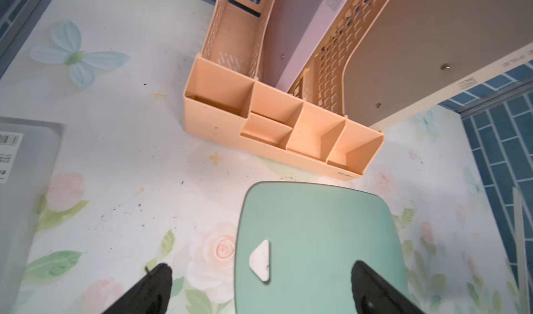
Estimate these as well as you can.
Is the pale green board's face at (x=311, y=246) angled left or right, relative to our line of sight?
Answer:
right
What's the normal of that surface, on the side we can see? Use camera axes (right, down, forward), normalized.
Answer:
(0.36, -0.32, -0.88)
